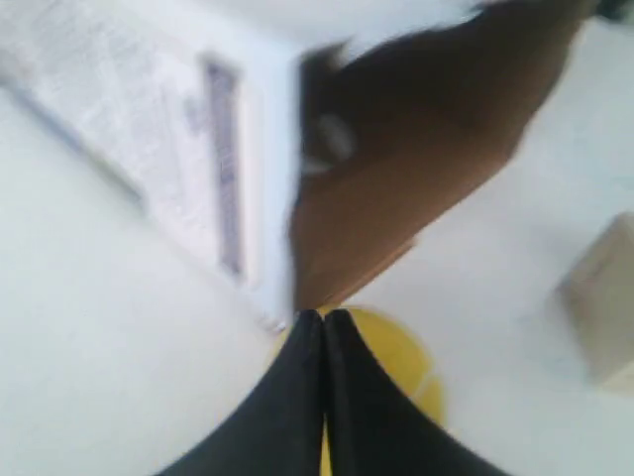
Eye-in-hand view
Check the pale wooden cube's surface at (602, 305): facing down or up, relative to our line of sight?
Up.
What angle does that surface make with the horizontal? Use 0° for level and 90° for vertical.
89 deg.
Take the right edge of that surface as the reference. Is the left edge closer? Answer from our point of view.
No.
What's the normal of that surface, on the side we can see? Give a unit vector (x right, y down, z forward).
x=-0.98, y=-0.18, z=-0.07
